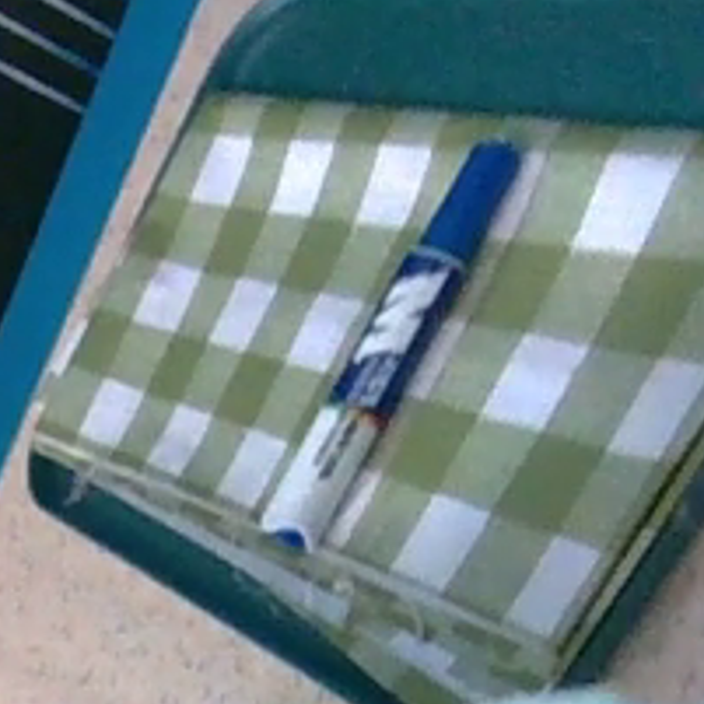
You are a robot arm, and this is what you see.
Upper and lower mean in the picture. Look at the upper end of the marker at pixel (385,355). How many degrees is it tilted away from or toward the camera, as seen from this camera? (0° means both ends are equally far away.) 8 deg away
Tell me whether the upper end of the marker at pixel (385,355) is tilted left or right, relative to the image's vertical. right
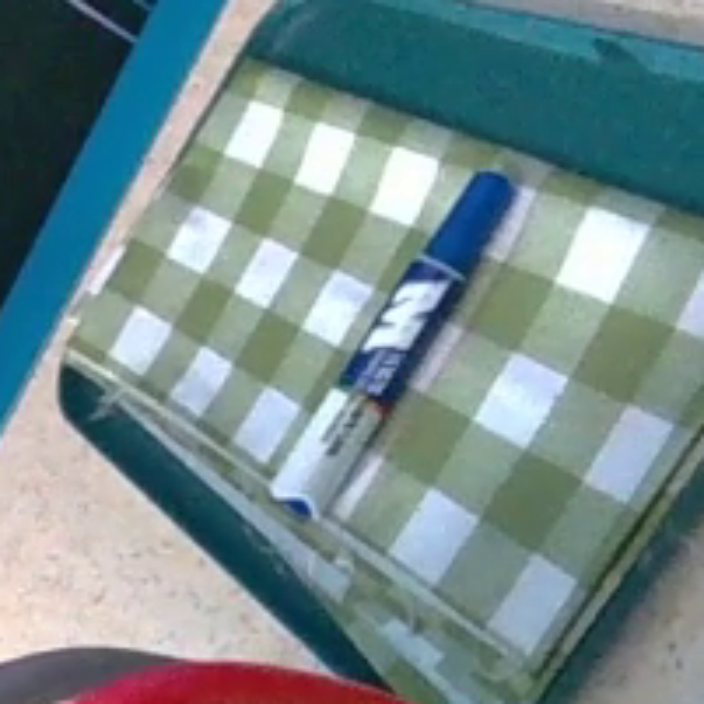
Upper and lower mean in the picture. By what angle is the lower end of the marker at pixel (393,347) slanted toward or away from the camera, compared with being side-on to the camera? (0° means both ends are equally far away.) 4 deg toward
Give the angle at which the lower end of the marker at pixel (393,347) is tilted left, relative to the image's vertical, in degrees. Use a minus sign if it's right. 32
